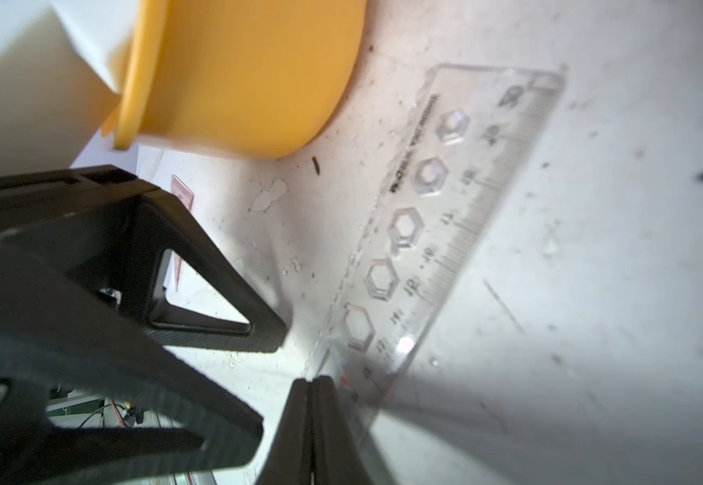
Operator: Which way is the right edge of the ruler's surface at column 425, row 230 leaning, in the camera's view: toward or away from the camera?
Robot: toward
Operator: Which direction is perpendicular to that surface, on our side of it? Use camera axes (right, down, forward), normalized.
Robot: [-0.66, -0.04, -0.75]
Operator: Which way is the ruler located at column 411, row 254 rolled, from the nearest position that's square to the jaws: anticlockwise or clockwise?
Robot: clockwise
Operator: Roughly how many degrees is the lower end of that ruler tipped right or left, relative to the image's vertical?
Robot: 25 degrees left
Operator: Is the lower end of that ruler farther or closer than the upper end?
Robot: farther
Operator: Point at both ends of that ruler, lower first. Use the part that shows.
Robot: column 332, row 421 and column 501, row 61
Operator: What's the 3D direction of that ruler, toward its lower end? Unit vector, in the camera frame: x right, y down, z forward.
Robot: [-0.37, 0.89, 0.28]
